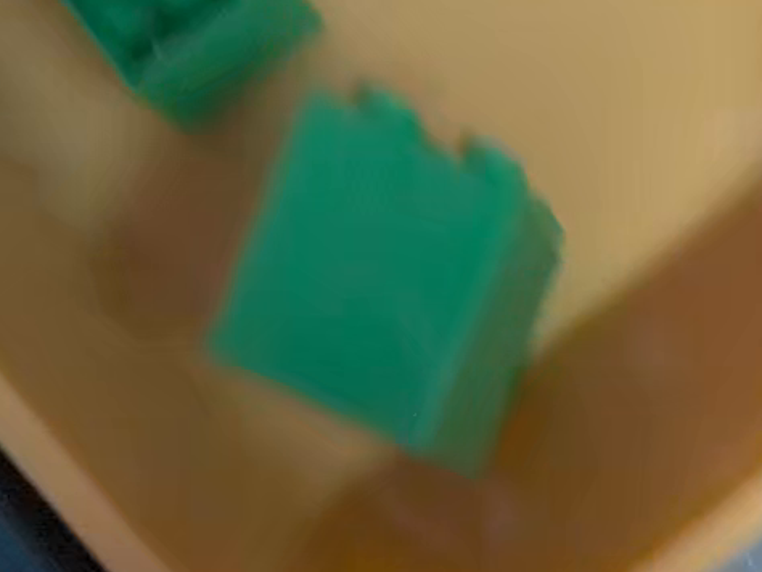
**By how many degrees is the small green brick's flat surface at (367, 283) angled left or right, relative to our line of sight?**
Left by 18 degrees.

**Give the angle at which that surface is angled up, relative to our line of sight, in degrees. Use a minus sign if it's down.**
14

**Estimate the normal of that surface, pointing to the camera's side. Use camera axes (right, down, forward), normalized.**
x=-0.30, y=-0.23, z=-0.93

